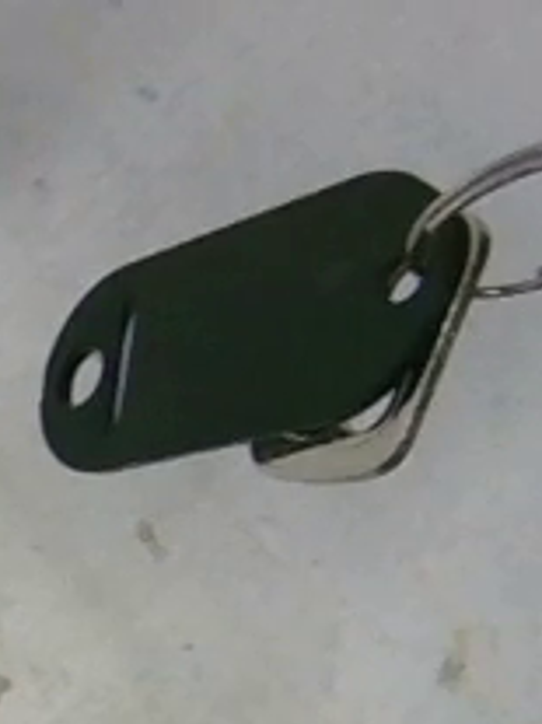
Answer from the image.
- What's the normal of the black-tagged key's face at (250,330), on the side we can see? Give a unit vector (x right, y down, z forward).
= (-0.60, -0.12, -0.79)
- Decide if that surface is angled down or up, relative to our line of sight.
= Up
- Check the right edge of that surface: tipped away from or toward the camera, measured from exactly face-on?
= Toward
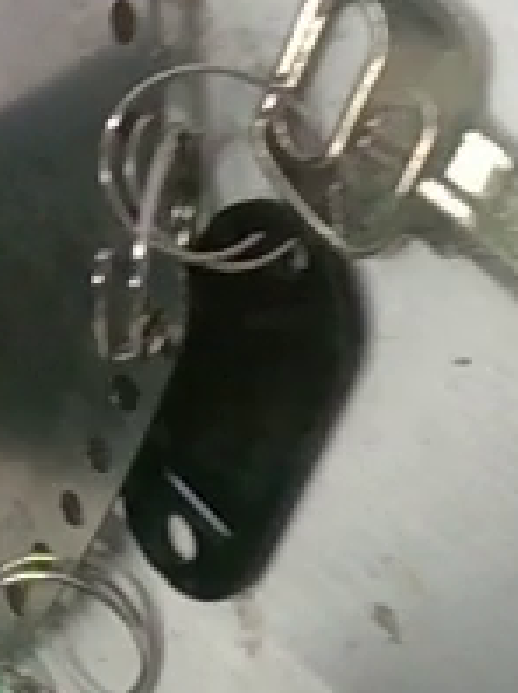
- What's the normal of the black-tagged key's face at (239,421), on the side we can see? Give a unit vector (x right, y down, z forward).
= (-0.68, 0.22, -0.70)
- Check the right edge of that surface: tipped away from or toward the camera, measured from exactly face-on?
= Toward
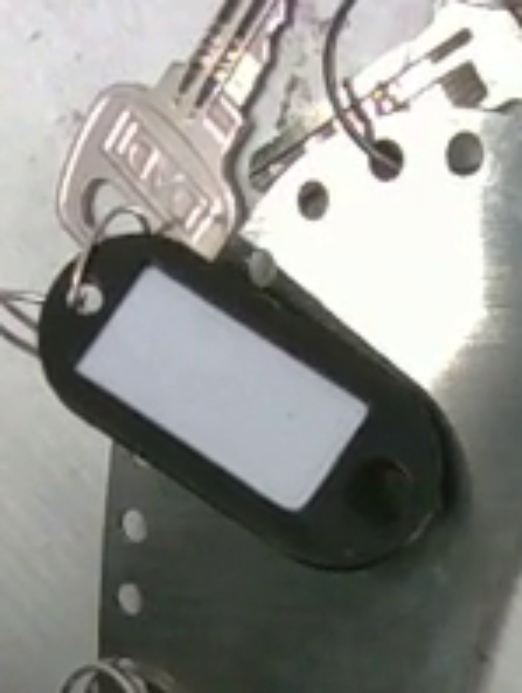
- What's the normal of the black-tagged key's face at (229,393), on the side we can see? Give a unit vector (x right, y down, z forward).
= (-0.14, -0.24, -0.96)
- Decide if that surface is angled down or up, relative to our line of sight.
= Up
